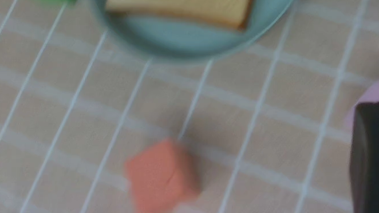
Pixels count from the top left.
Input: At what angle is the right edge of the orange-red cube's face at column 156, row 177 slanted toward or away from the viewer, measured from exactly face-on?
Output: Toward the viewer by 21 degrees
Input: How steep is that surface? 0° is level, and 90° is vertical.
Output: 1 degree
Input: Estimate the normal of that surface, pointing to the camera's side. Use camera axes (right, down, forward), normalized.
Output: (-0.30, -0.18, -0.94)
